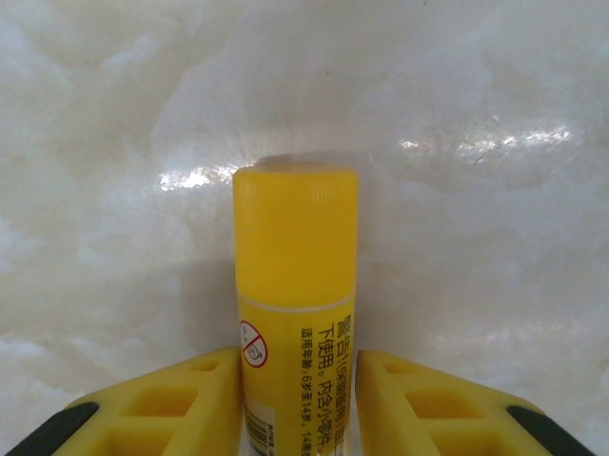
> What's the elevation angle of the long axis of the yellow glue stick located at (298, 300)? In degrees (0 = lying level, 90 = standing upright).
2 degrees
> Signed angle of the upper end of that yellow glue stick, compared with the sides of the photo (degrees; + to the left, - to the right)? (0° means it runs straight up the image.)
-1
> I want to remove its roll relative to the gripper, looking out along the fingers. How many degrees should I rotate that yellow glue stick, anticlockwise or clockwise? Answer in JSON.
{"turn": "anticlockwise", "degrees": 1}
